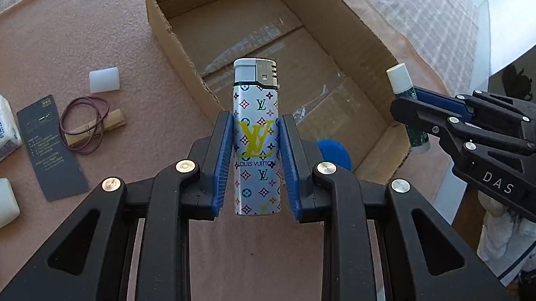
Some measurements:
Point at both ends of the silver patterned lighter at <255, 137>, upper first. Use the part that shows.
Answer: <254, 58> and <257, 215>
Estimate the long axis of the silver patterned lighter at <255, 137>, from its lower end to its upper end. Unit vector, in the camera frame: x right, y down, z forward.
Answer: x=-0.02, y=-1.00, z=-0.05
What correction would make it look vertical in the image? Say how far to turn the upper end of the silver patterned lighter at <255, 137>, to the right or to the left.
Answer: Turn it to the right by 1°.
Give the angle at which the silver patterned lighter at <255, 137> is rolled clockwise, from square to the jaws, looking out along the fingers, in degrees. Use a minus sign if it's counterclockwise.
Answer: -1
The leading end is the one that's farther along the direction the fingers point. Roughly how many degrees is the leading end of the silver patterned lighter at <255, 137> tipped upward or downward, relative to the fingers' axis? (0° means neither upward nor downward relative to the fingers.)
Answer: Upward by 55°.
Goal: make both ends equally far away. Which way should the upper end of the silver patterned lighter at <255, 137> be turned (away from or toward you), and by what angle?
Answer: 0°.
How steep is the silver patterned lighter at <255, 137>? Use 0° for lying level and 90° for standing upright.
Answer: 13°.
